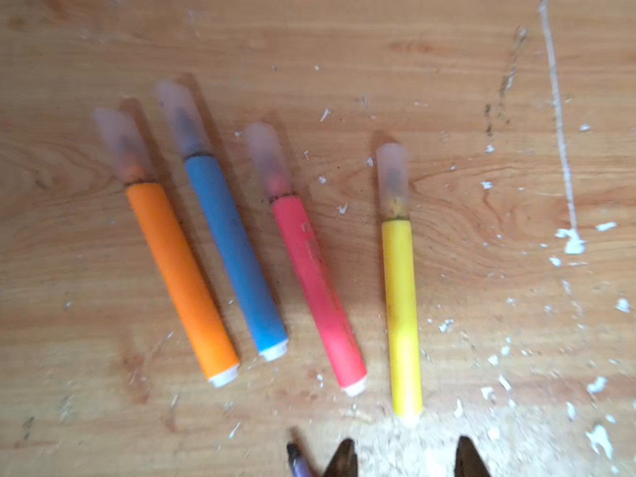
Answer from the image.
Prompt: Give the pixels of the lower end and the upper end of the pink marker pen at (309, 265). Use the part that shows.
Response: (360, 393) and (252, 123)

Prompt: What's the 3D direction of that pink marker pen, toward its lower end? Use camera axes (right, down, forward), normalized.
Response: [0.37, 0.92, -0.14]

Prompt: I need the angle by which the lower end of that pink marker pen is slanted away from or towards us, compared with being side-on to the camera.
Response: Towards by 5 degrees

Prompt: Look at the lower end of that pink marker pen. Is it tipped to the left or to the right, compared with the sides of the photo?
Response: Right

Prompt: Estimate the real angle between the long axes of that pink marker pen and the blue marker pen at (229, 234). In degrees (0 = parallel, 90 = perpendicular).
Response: 1 degree

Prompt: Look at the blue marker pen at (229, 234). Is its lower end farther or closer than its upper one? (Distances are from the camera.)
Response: Closer

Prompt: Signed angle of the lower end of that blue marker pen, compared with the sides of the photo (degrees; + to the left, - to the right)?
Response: -21

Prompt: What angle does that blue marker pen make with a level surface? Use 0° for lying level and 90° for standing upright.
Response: 0 degrees

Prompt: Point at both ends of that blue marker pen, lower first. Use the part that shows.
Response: (277, 358) and (169, 80)

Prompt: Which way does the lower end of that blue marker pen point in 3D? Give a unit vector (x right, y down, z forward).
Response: [0.35, 0.93, -0.13]

